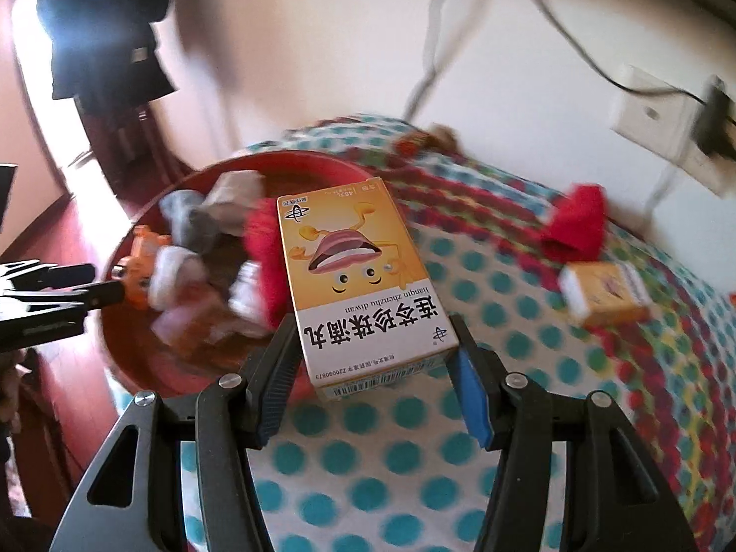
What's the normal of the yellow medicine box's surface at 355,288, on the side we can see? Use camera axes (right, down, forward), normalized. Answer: (-0.02, -0.53, -0.85)
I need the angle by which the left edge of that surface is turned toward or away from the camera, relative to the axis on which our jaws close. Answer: Away by 1 degree
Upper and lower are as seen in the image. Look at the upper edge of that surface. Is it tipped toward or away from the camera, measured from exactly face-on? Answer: Away
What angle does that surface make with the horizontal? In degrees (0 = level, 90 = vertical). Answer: 7 degrees
